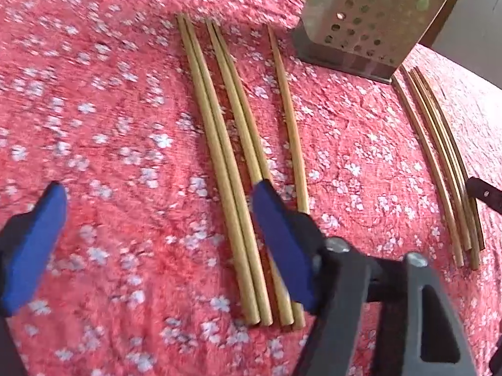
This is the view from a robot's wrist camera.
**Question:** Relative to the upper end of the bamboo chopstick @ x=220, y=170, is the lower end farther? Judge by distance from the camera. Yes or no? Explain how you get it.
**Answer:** Ends: lower x=252, y=324; upper x=179, y=15
Axis, upper to lower (right, down, forward): (0.26, 0.90, -0.35)
Result: No

